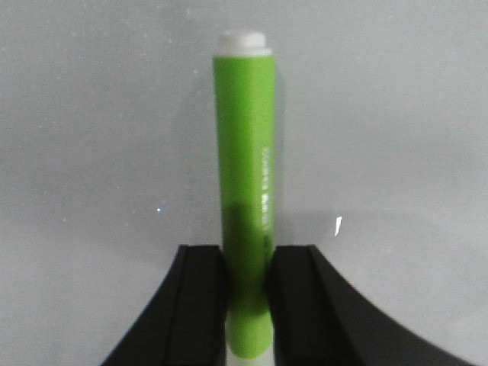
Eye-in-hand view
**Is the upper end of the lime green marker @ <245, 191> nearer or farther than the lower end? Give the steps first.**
Ends: upper <243, 30>; lower <248, 358>
Axis, lower to upper (right, down, forward): (-0.01, -0.91, -0.42)
Result: Nearer.

